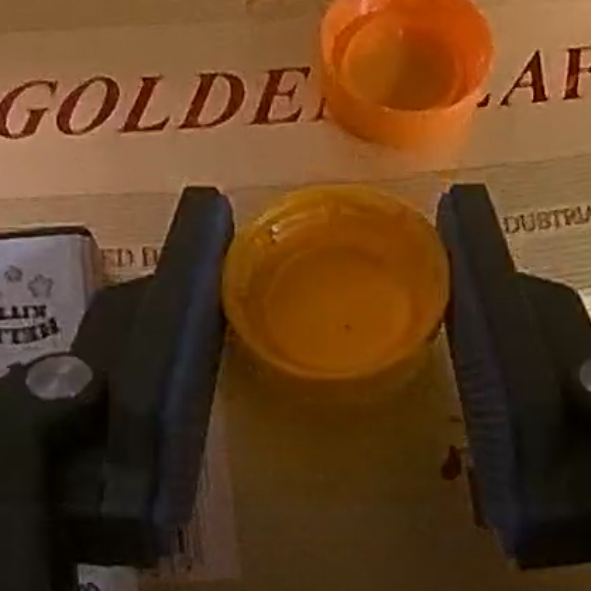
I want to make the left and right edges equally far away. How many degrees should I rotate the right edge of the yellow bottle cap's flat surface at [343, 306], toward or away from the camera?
turn it toward the camera by 4 degrees
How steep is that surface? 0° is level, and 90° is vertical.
2 degrees
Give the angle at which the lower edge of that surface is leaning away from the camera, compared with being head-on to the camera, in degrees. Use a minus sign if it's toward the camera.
-19
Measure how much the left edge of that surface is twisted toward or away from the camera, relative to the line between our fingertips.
toward by 3 degrees
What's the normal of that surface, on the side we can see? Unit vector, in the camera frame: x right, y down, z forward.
[0.02, -0.33, -0.94]
